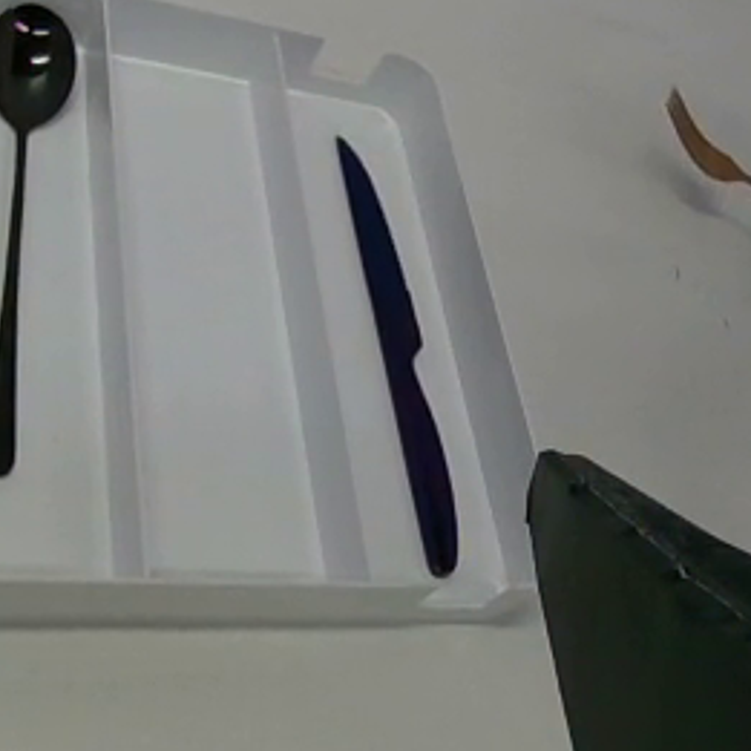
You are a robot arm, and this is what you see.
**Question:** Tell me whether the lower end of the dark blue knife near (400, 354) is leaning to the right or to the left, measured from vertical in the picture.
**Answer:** right

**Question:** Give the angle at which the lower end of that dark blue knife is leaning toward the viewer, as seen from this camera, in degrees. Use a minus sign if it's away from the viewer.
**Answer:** 29

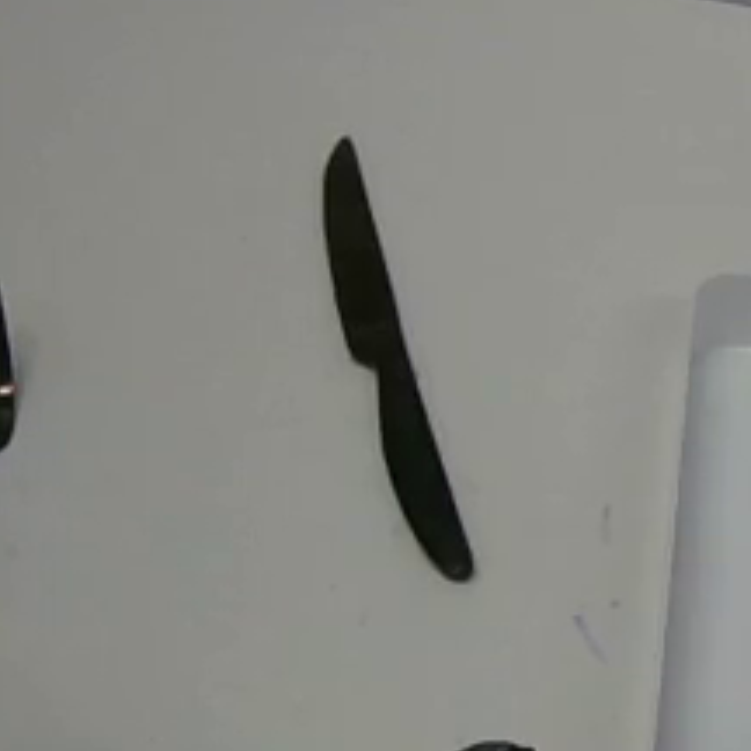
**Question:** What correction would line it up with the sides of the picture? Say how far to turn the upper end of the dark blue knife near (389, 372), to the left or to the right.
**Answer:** turn it 16 degrees right

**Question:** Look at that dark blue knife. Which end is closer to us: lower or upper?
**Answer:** lower

